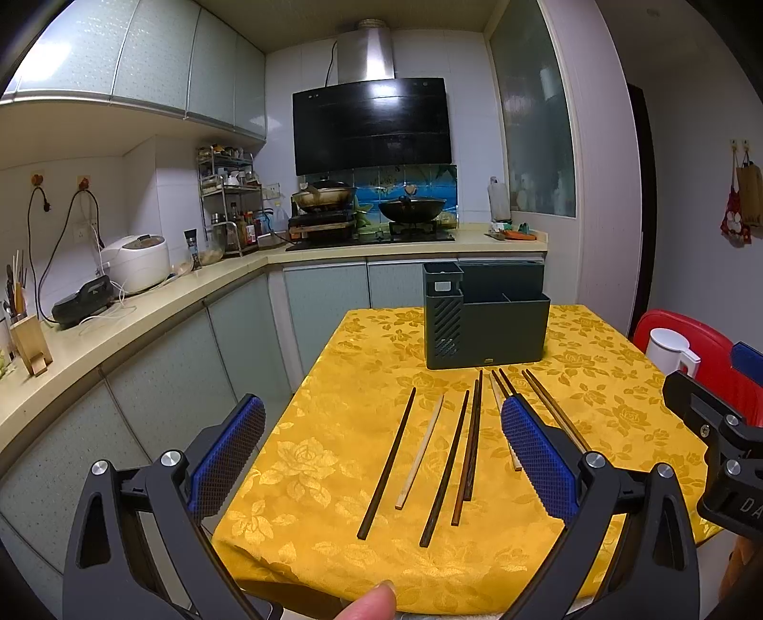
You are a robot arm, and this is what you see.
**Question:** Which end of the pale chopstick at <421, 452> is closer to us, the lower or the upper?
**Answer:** Lower.

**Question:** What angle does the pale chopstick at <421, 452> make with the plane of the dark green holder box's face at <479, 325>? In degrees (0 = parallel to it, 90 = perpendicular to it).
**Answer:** 72 deg.

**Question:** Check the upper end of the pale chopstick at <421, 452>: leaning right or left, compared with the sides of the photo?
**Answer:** Right.

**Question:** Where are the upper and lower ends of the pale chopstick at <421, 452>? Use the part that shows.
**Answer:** <442, 394> and <397, 509>

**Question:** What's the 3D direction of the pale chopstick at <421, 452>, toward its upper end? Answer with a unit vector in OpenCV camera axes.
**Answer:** [0.37, -0.35, 0.86]

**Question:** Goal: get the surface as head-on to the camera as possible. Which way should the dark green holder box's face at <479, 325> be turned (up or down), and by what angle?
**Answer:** Turn it up by 25 deg.

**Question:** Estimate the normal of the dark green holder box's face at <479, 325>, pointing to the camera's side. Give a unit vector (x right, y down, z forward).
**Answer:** [-0.07, 0.36, -0.93]

